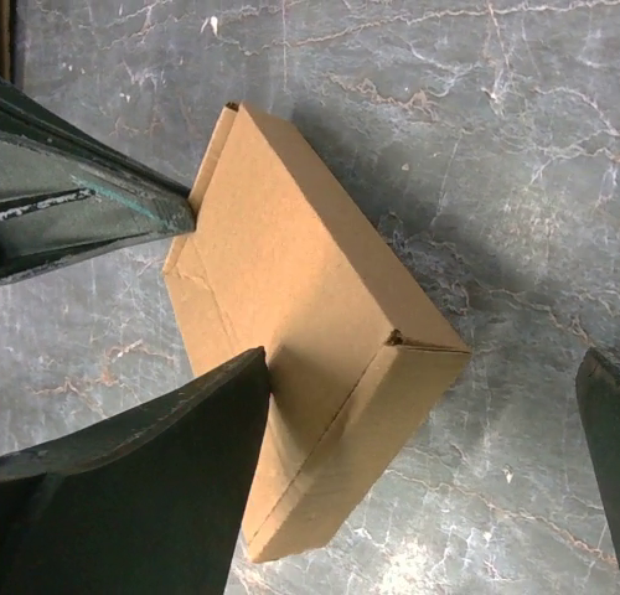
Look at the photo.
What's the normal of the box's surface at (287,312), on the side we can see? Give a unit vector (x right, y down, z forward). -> [-0.82, -0.14, -0.56]
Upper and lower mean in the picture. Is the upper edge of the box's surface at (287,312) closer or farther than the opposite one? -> Farther
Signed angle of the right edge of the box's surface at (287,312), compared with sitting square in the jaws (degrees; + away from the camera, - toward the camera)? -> -43
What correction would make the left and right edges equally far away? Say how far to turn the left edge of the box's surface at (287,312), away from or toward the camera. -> Turn it 58 degrees toward the camera
